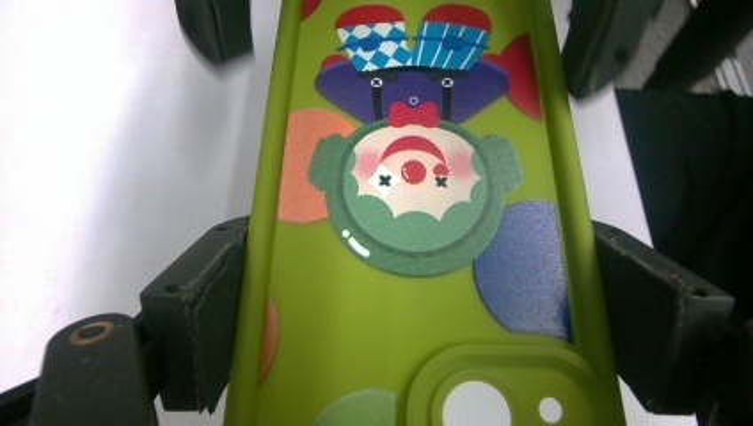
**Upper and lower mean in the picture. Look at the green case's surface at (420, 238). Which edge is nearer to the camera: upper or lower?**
The lower edge.

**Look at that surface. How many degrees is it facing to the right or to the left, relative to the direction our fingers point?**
3 degrees to the left.

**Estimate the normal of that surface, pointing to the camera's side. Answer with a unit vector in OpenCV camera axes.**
(-0.04, -0.34, -0.94)

